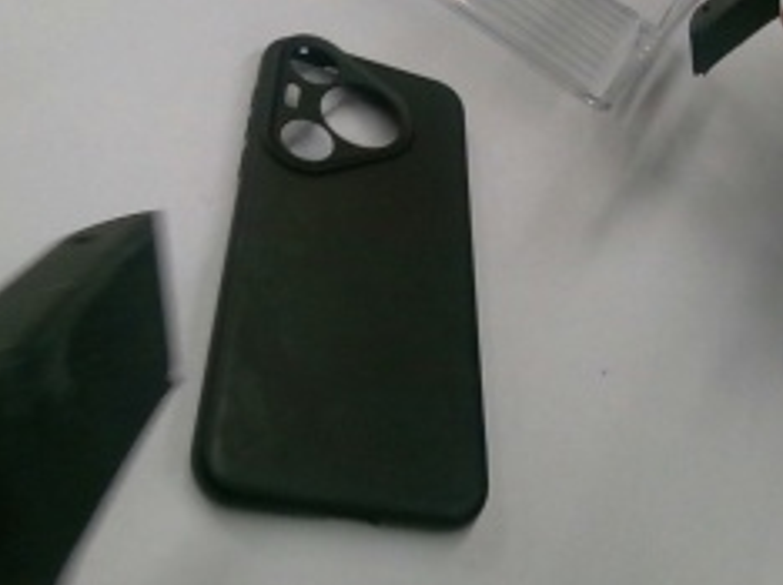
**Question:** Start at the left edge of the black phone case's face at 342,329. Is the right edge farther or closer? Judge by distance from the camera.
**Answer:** farther

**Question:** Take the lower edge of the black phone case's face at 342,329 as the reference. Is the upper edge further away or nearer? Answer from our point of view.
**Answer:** further away

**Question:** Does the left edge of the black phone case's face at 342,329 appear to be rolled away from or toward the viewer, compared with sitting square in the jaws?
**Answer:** toward

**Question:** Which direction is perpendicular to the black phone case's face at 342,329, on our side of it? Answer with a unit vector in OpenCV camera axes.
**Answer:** (0.34, -0.47, -0.81)

